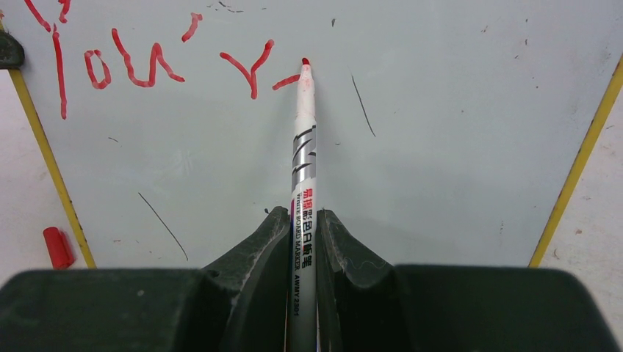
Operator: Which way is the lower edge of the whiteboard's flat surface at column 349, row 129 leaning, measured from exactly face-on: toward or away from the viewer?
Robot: Away.
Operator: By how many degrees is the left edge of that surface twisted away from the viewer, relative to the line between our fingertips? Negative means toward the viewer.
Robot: 4
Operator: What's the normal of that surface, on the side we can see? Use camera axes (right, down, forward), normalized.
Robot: x=-0.06, y=0.47, z=-0.88
